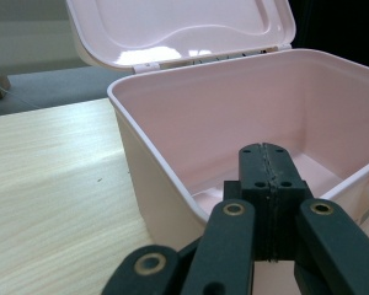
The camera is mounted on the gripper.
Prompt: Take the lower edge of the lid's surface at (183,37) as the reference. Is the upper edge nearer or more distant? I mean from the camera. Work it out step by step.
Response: Normal (right, down, forward): [0.19, -0.32, -0.93]
Result: more distant

